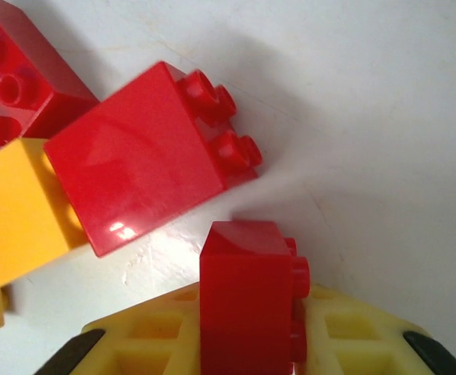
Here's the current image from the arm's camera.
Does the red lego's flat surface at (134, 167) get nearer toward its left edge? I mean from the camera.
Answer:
no
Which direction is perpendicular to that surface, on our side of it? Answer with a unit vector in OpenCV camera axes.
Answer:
[-0.31, 0.09, -0.95]
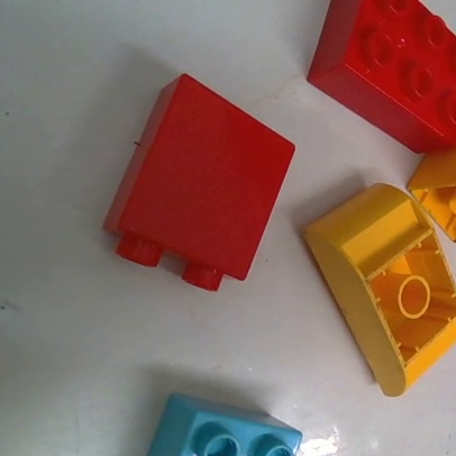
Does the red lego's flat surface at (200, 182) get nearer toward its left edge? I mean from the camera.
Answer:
yes
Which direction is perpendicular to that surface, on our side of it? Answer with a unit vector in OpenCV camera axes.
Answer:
[0.38, -0.03, -0.93]
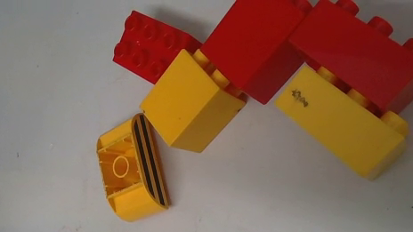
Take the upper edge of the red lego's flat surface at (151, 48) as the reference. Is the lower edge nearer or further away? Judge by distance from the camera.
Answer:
nearer
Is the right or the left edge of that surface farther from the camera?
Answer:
left
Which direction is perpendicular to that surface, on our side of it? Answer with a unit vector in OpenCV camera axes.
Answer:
[-0.50, -0.20, -0.84]
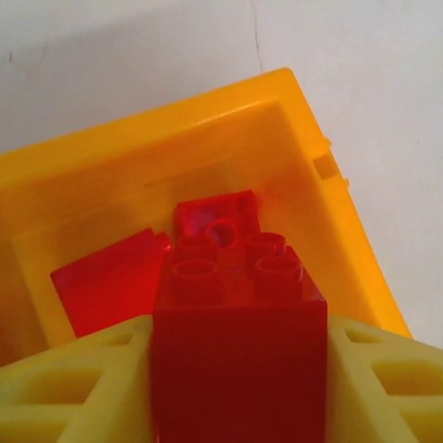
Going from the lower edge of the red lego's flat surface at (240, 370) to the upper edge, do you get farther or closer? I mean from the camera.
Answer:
closer
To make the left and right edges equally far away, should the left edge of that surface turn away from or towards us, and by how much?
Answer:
turn it away from us by 7 degrees
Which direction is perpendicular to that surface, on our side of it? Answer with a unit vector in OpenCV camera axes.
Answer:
[0.06, 0.28, -0.96]
